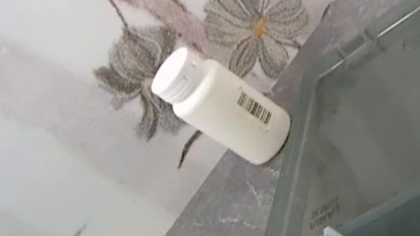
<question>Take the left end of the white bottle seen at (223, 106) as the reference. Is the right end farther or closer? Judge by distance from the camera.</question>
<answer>Farther.</answer>
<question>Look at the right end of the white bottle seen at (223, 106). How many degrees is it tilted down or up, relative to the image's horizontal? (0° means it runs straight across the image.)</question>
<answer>34 degrees down.</answer>
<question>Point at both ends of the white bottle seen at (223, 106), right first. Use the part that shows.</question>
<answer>(282, 146) and (161, 65)</answer>
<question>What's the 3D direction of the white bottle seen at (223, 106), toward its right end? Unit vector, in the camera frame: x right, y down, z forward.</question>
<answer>(0.79, 0.51, 0.34)</answer>
